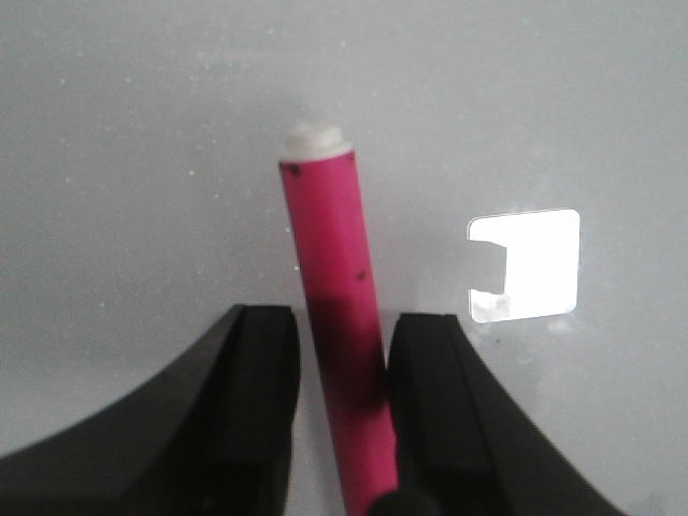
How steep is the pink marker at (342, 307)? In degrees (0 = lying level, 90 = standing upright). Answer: 0 degrees
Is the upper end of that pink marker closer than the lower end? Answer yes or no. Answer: Yes
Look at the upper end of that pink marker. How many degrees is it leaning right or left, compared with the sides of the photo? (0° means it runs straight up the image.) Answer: 10 degrees left
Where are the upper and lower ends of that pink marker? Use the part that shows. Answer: (311, 123) and (376, 513)
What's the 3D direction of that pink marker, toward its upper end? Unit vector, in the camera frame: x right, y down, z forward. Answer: x=-0.15, y=-0.92, z=-0.36
